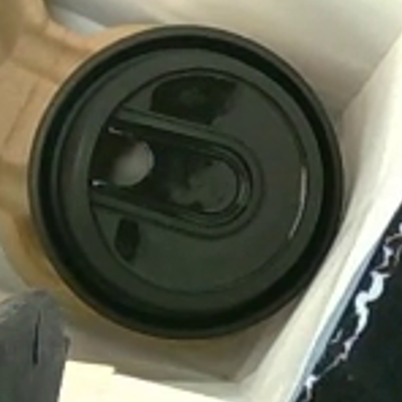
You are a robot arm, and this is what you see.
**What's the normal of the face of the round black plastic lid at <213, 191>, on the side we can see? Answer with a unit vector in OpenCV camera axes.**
x=0.11, y=-0.02, z=-0.99

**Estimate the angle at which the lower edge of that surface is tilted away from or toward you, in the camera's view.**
2 degrees toward

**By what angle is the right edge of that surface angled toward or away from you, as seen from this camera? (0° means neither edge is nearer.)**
7 degrees away

